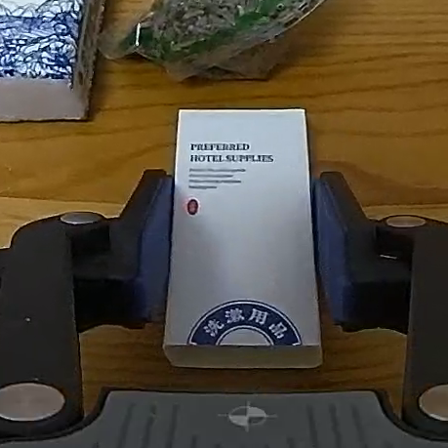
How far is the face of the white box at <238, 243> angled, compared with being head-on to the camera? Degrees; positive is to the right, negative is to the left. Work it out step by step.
Normal (right, down, forward): x=-0.04, y=-0.45, z=-0.89
Result: -1
